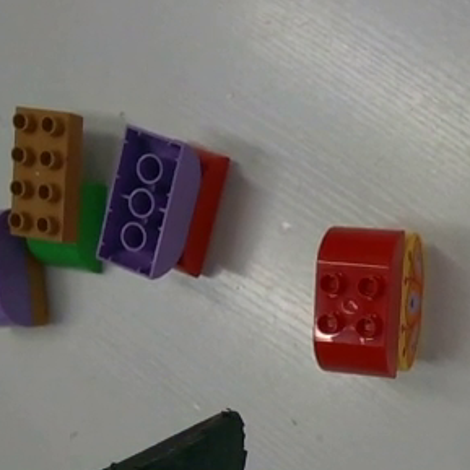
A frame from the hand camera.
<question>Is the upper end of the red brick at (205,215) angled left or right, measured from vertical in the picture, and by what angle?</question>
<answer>right by 14 degrees</answer>
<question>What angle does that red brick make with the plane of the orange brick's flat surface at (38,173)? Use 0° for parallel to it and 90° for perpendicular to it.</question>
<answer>2 degrees</answer>
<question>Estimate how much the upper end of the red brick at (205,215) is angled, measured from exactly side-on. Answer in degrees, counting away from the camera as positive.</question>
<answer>-2</answer>
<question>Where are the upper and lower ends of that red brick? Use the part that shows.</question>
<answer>(220,154) and (190,275)</answer>
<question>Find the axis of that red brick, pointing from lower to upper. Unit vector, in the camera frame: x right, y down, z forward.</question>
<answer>[0.26, -0.97, -0.06]</answer>
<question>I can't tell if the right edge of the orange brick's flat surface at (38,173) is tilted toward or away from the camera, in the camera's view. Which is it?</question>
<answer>toward the camera</answer>
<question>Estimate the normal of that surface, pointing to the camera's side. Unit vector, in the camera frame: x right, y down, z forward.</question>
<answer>[-0.49, -0.04, -0.87]</answer>
